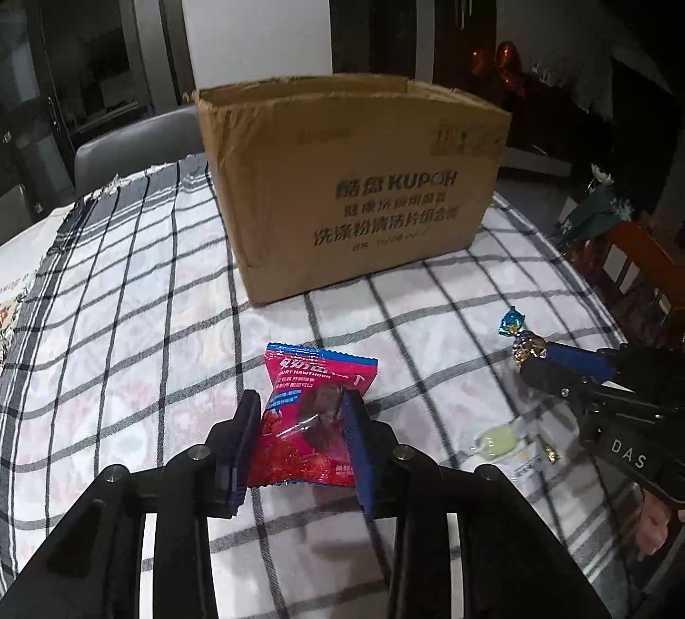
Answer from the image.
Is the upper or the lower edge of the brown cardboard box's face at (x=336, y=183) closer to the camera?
the upper edge
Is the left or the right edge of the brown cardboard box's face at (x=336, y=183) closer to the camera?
the left edge
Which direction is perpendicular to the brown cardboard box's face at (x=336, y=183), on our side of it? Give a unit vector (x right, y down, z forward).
(0.41, 0.73, -0.54)
